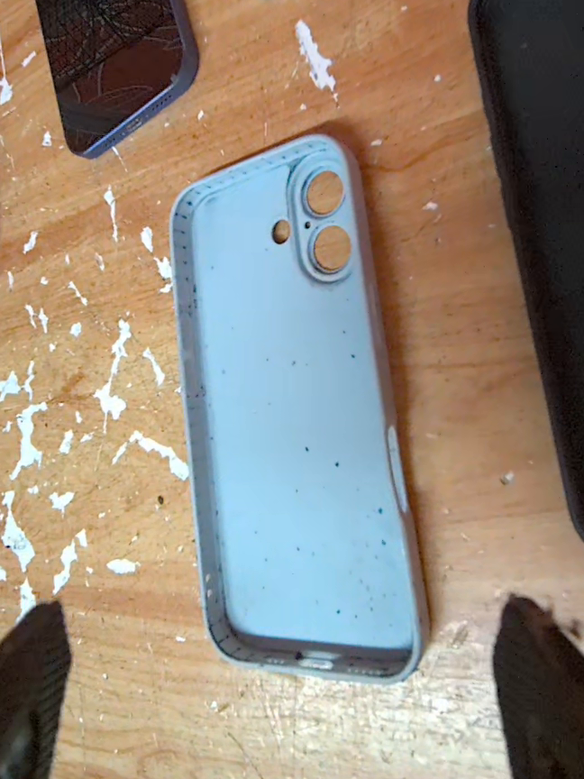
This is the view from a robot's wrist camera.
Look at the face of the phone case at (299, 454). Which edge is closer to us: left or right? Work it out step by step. Normal (right, down, forward): (-0.51, 0.05, -0.86)
Result: Right.
